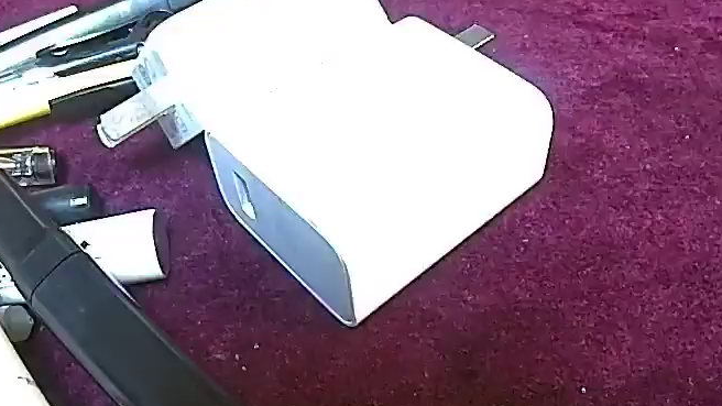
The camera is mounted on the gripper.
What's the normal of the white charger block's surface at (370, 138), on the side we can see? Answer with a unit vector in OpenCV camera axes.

[-0.05, -0.63, -0.77]

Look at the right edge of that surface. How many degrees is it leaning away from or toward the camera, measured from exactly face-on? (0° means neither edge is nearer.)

Toward by 3°

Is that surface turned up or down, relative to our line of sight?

Up

